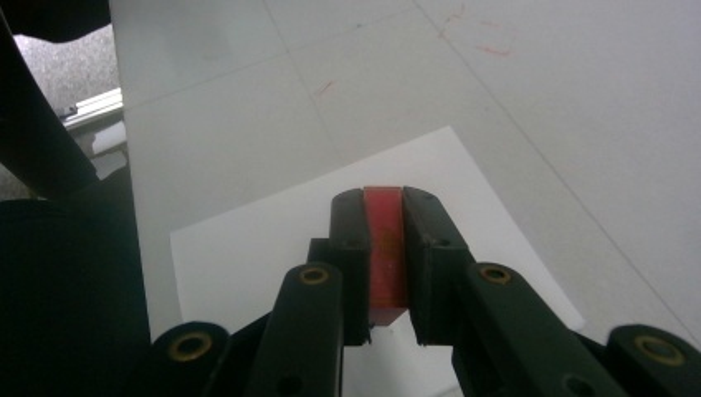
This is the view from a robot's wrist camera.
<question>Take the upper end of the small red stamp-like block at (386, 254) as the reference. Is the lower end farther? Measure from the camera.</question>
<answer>nope</answer>
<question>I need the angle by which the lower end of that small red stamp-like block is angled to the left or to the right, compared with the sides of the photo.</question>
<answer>3 degrees right</answer>
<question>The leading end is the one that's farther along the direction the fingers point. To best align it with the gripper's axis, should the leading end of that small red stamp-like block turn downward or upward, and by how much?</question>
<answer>turn it 41 degrees down</answer>
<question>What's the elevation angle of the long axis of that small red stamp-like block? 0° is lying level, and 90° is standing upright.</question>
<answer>3 degrees</answer>
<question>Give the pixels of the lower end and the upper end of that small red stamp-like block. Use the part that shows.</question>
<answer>(390, 325) and (383, 186)</answer>
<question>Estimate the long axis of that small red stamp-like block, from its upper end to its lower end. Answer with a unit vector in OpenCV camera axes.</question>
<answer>x=-0.01, y=0.85, z=-0.52</answer>
